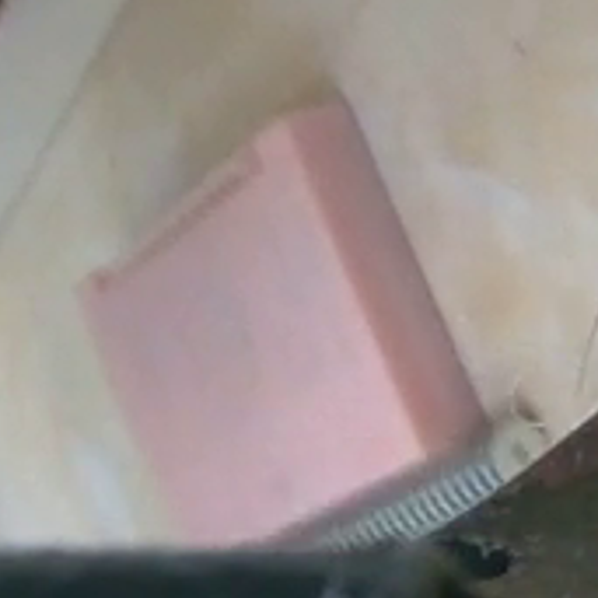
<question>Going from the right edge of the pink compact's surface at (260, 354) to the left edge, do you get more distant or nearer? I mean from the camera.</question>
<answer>more distant</answer>
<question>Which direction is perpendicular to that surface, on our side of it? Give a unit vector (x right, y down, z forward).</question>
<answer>[-0.80, 0.28, -0.54]</answer>
